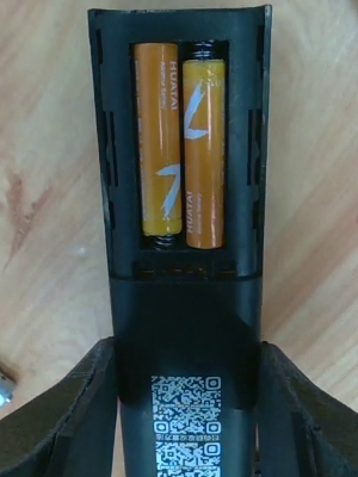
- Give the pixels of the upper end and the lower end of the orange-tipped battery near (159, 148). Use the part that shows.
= (154, 43) and (164, 243)
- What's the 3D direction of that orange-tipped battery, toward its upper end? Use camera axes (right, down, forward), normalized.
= (-0.04, -0.96, -0.27)
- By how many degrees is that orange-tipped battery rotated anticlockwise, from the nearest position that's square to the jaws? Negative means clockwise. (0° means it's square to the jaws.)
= 3
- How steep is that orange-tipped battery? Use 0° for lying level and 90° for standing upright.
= 3°.
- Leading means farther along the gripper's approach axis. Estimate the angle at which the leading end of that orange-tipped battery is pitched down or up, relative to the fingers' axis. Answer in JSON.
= {"direction": "up", "degrees": 61}
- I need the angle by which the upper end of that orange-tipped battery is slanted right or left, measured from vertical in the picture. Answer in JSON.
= {"direction": "left", "degrees": 3}
